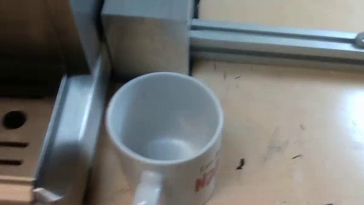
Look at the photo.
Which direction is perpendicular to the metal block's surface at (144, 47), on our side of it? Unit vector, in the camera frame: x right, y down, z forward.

x=-0.04, y=0.78, z=-0.62

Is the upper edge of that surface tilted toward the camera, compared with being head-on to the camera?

yes

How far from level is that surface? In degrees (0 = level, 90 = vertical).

90°

